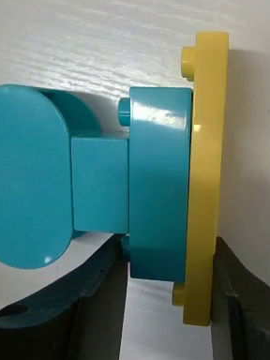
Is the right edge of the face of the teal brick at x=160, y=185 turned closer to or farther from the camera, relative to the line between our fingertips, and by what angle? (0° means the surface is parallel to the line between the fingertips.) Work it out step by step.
Normal (right, down, forward): [-0.22, 0.17, -0.96]
Line between the fingertips: [0.99, 0.00, -0.14]
Result: Closer to the camera by 5 degrees.
